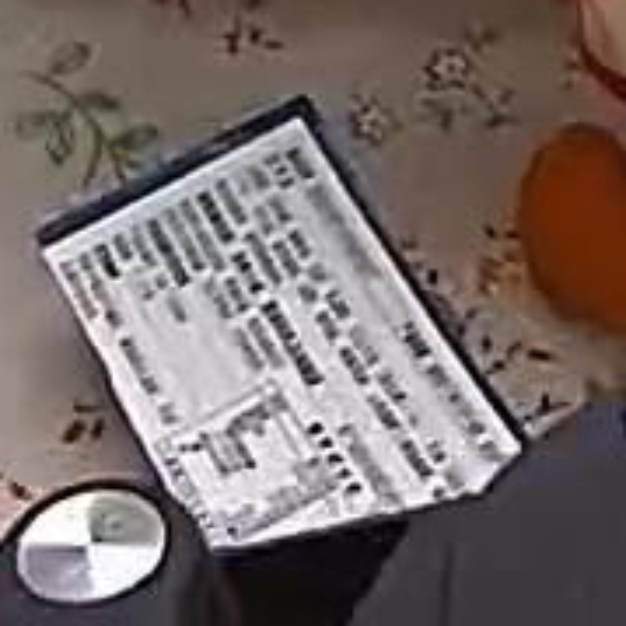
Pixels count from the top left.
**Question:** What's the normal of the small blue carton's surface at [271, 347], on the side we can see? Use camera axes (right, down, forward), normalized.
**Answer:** (-0.22, -0.50, -0.84)

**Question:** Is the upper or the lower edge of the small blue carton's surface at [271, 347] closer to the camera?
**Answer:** lower

